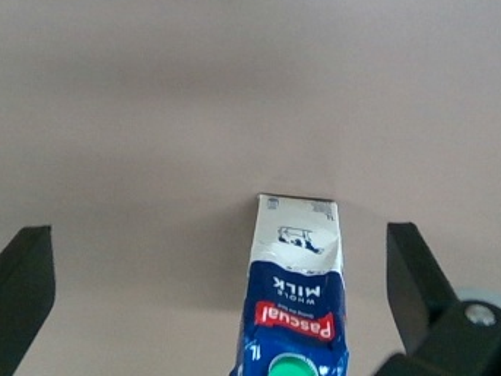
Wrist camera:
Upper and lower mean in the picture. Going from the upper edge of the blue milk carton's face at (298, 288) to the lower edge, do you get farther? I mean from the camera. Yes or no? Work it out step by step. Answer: Normal (right, down, forward): x=0.12, y=-0.86, z=-0.50
Result: no
